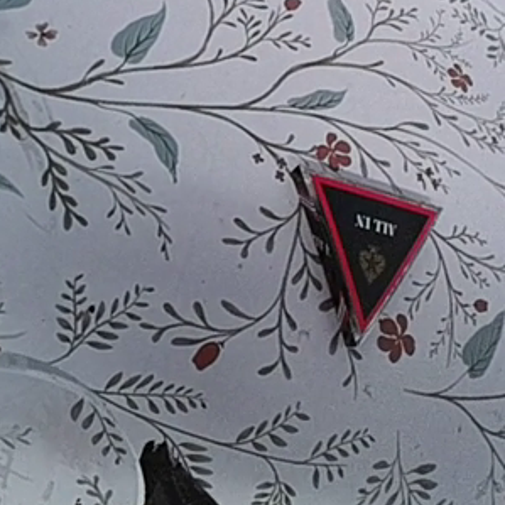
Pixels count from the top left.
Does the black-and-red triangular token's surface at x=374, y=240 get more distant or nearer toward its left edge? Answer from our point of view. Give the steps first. Normal (right, down, forward): [0.36, -0.17, -0.92]
Result: Nearer
